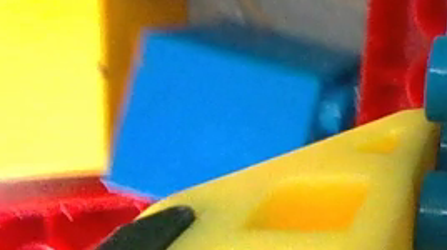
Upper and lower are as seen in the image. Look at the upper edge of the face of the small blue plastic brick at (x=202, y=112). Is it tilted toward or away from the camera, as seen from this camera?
Toward the camera
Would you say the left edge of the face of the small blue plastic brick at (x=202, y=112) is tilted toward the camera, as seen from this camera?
Nope
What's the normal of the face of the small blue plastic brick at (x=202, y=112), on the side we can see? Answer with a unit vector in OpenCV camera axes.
(-0.45, 0.24, -0.86)
